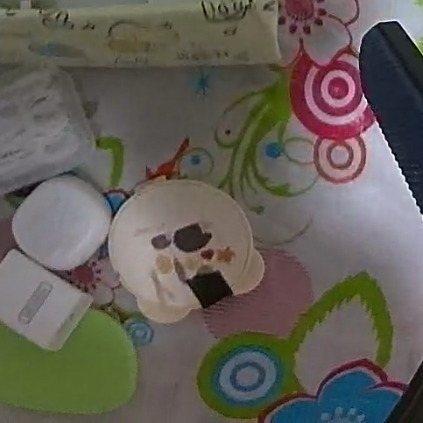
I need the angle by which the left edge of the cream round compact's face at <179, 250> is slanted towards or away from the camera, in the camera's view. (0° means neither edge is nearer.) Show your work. Normal (right, down, forward): [0.00, 0.06, -1.00]
Result: 3° away.
